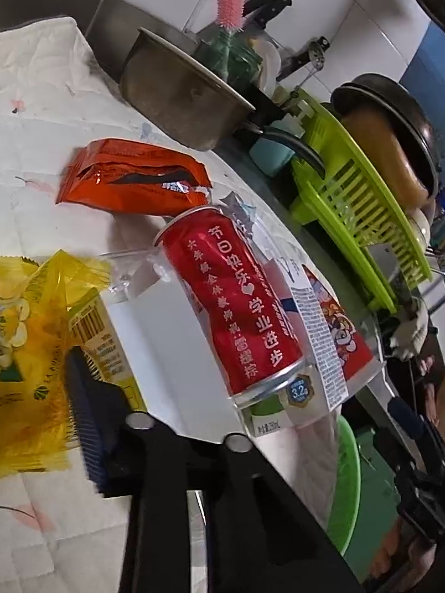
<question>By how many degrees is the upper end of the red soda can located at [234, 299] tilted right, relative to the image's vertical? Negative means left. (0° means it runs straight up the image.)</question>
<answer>-25</answer>
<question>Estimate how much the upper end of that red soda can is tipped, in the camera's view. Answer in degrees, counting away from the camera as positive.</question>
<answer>12</answer>
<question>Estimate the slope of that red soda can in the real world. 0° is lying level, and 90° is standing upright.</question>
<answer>1 deg</answer>
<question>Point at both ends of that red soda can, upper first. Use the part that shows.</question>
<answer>[186, 210] and [272, 393]</answer>
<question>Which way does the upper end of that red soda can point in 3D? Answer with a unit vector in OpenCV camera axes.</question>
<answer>[-0.45, -0.87, 0.21]</answer>
